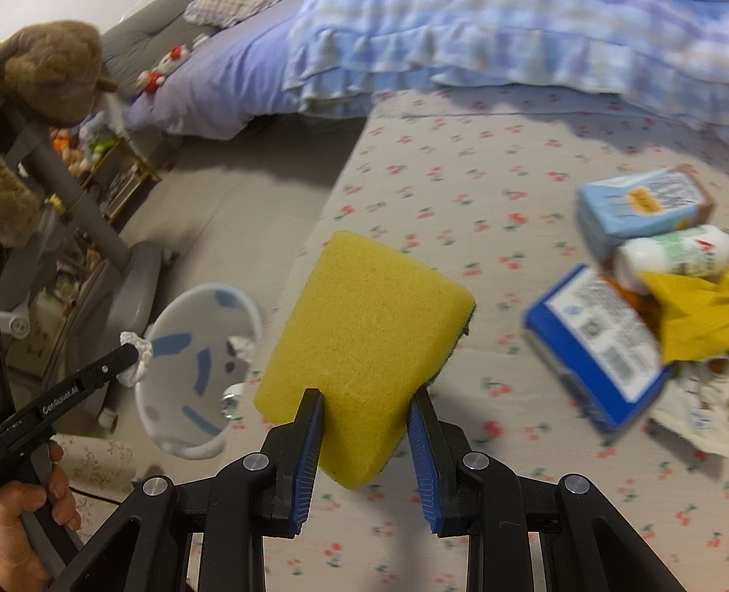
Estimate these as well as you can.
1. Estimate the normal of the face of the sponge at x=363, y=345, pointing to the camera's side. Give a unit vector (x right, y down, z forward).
[-0.34, -0.16, -0.93]
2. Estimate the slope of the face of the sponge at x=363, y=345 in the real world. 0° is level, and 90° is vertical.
16°
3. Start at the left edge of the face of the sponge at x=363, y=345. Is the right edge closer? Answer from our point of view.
Yes
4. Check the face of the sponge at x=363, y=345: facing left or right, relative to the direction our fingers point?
Left
